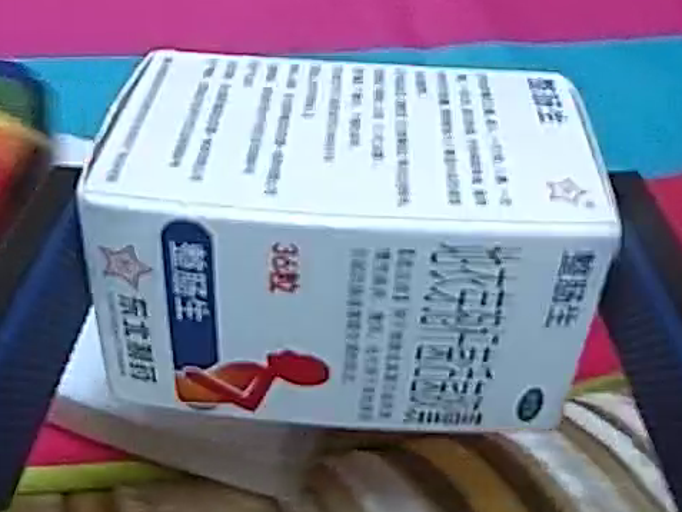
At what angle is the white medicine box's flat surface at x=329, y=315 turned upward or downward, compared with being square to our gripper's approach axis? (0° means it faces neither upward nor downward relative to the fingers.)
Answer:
5 degrees downward
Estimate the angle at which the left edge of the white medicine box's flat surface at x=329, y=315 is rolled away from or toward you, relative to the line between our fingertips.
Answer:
2 degrees away from me
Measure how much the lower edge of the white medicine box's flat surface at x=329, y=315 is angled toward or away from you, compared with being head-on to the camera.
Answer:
44 degrees away from me
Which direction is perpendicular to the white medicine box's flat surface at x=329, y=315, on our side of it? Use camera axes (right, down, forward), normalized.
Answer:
(-0.04, 0.64, -0.77)
